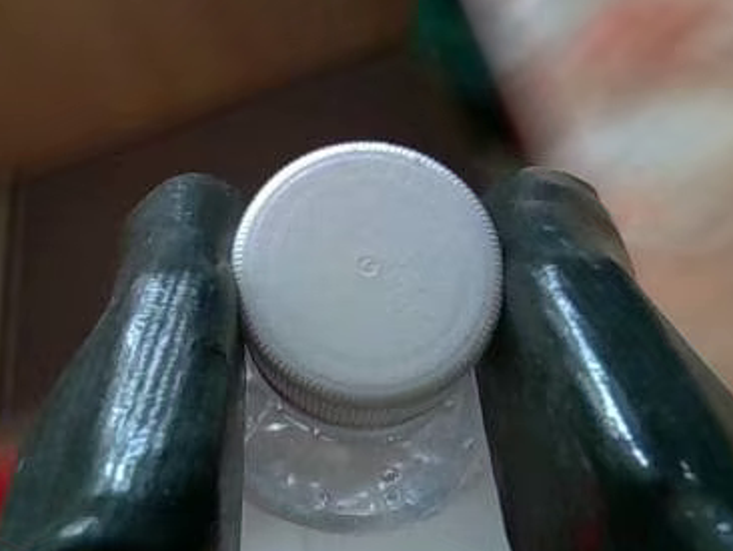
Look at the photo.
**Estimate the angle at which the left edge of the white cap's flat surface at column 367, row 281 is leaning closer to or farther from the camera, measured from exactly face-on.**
Closer to the camera by 3°.

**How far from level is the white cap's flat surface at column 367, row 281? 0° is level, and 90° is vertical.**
21°.

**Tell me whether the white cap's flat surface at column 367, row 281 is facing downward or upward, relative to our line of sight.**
Upward.

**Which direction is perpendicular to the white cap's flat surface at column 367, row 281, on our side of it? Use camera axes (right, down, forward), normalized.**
x=0.05, y=-0.33, z=-0.94

